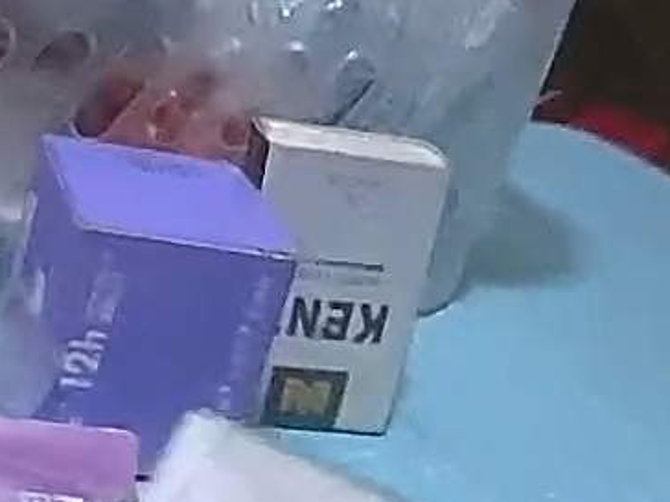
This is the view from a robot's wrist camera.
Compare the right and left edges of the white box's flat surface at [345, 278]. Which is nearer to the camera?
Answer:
The left edge.
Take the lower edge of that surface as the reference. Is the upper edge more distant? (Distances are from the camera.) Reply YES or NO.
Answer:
NO
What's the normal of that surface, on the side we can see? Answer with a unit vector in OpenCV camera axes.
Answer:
x=0.33, y=0.37, z=-0.87
